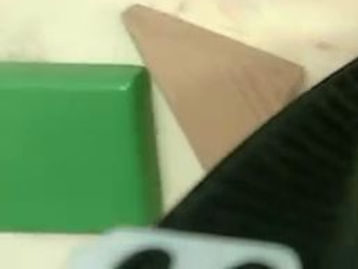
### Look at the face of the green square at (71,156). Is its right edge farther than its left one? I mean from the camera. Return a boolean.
false

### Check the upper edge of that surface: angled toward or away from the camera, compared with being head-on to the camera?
toward

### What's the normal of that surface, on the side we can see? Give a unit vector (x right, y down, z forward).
[-0.35, 0.53, -0.77]

